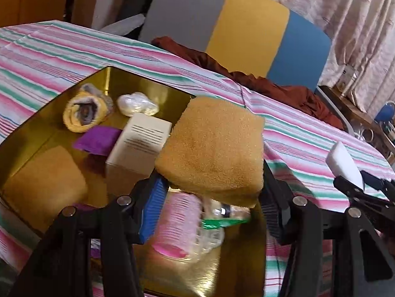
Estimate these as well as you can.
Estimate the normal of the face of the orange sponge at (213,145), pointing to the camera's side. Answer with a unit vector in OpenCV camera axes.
(0.01, -0.56, -0.83)

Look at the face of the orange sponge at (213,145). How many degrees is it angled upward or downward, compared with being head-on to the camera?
upward by 35°

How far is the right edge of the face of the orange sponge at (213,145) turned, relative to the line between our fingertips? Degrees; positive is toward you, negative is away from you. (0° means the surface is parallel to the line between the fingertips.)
-3

